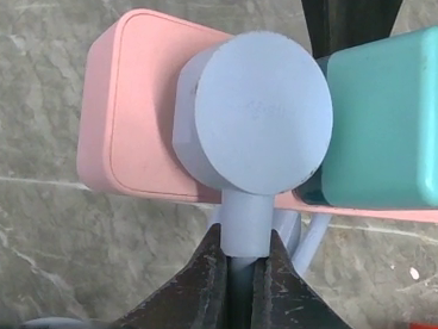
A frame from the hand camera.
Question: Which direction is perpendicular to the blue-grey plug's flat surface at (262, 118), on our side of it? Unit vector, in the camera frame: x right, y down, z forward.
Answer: x=0.27, y=-0.01, z=-0.96

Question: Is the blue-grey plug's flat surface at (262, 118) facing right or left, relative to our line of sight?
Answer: right

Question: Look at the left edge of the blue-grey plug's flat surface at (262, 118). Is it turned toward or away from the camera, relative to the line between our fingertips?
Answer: toward

